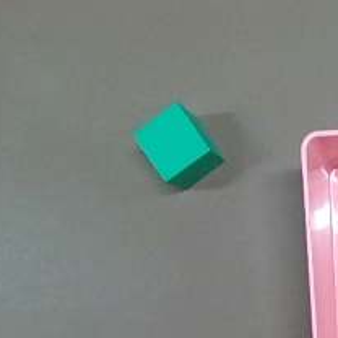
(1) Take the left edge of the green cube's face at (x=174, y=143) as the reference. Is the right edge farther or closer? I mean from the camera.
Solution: closer
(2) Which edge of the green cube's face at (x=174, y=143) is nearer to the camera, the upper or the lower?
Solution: lower
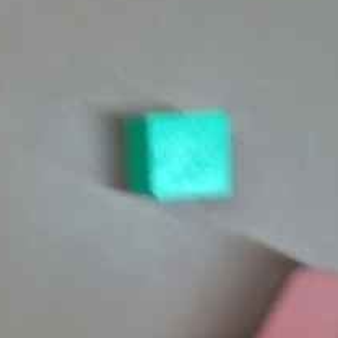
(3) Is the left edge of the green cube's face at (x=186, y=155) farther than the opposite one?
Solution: no
